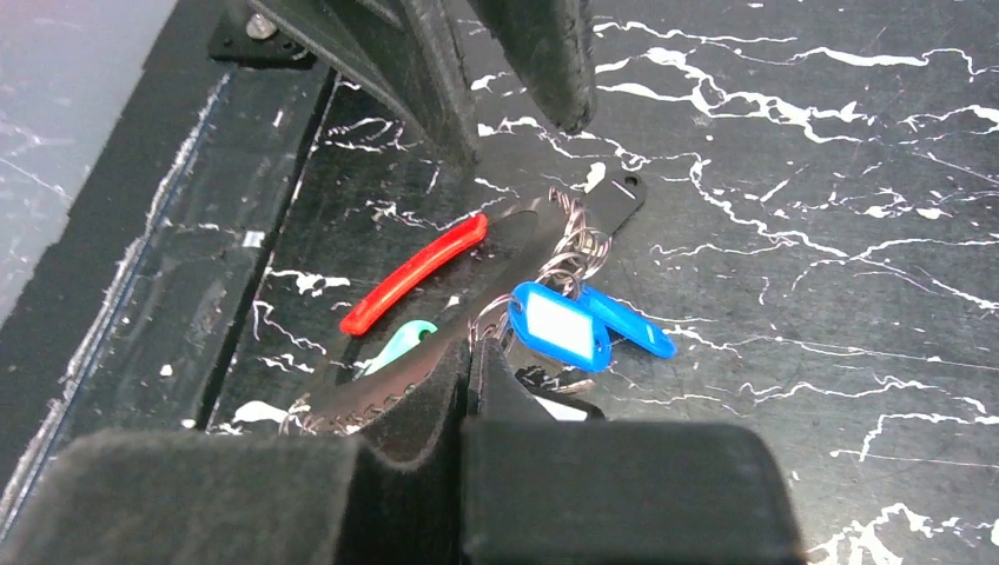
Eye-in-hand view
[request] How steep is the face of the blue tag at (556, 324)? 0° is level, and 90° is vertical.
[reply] 40°
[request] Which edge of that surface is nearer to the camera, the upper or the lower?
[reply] lower
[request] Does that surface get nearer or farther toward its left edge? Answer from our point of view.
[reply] nearer
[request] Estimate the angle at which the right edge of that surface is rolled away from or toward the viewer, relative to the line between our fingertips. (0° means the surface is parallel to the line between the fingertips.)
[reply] 33° away
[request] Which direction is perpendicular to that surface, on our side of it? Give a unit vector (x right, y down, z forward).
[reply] (0.55, -0.26, -0.79)
